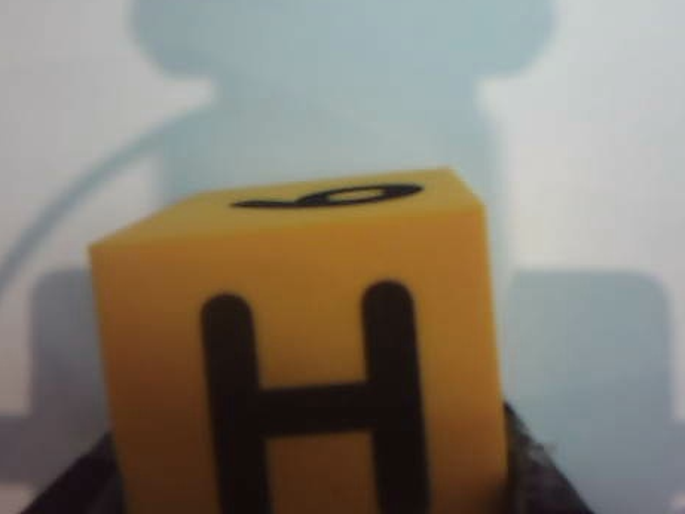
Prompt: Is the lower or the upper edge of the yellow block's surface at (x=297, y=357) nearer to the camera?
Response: The upper edge

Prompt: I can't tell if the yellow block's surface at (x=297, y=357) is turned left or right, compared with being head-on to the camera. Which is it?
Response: Left

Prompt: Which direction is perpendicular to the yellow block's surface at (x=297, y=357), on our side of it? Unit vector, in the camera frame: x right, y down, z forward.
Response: (-0.11, 0.25, -0.96)

